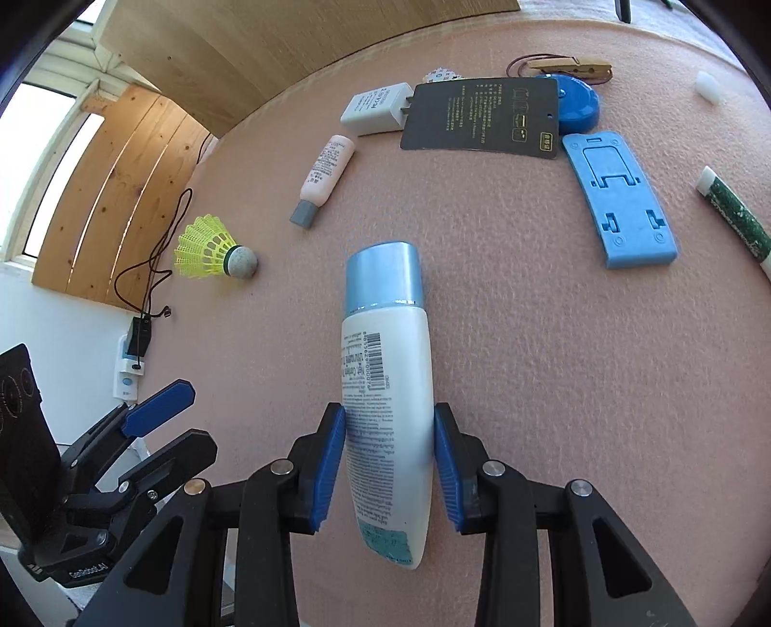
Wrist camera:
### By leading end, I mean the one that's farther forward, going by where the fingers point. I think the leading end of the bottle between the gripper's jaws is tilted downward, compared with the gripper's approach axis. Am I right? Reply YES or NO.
NO

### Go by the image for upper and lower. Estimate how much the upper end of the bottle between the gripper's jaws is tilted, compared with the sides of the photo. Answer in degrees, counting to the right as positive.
-2

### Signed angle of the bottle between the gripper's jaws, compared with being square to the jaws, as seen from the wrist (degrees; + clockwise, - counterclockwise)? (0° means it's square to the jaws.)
-3

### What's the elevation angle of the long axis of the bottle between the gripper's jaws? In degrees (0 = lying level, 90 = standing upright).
3°.

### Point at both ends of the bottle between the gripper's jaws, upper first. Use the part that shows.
382,242 and 395,569

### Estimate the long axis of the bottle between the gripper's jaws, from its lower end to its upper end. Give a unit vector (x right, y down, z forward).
x=-0.04, y=-0.97, z=0.23

